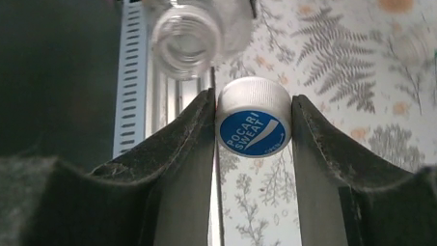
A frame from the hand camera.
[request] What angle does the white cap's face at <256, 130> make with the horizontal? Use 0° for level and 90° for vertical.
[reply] 59°.
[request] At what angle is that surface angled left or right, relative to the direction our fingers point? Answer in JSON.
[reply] {"direction": "left", "degrees": 1}
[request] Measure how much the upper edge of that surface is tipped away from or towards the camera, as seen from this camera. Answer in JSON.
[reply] {"direction": "towards", "degrees": 43}
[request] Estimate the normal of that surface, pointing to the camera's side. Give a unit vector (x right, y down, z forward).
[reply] x=-0.11, y=0.67, z=-0.74
